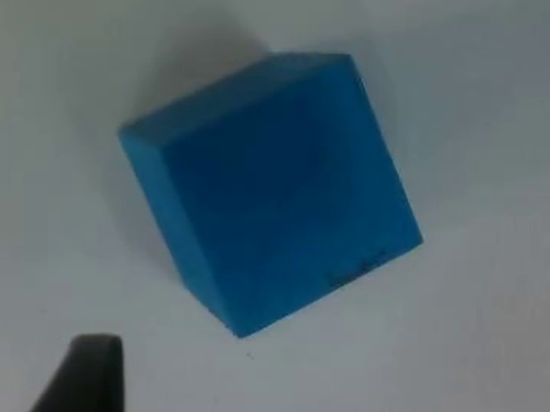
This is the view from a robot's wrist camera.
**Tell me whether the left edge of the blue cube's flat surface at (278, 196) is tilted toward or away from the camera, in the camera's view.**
Toward the camera.

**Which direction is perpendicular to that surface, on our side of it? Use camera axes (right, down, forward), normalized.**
(0.34, 0.13, -0.93)

